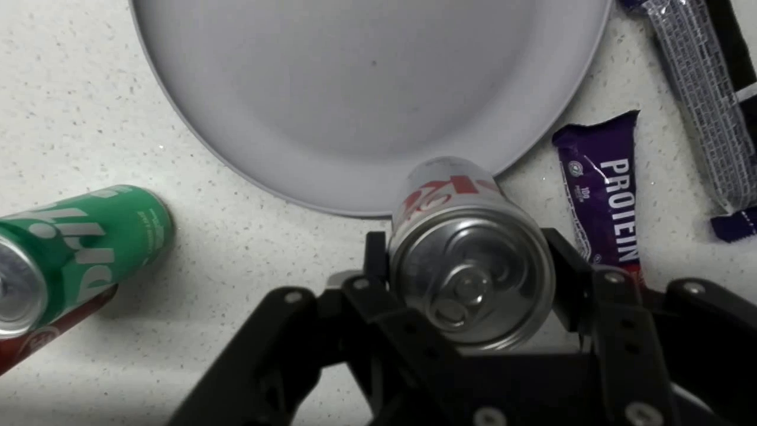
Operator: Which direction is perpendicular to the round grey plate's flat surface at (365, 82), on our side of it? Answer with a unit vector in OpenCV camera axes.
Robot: x=-0.09, y=0.23, z=-0.97
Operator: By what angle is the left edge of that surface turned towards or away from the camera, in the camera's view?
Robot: 7° away.
